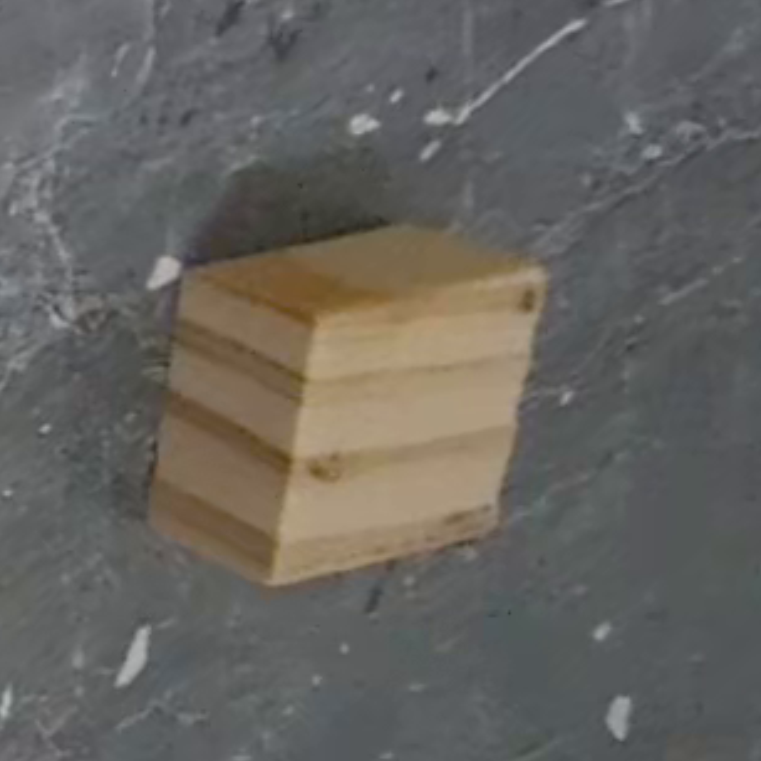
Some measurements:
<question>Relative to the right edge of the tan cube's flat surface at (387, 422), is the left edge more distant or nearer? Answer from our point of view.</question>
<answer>Nearer.</answer>
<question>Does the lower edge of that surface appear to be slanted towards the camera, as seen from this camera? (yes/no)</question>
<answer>No.</answer>
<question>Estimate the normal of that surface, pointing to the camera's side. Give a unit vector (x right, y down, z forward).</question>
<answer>[0.79, 0.33, -0.52]</answer>
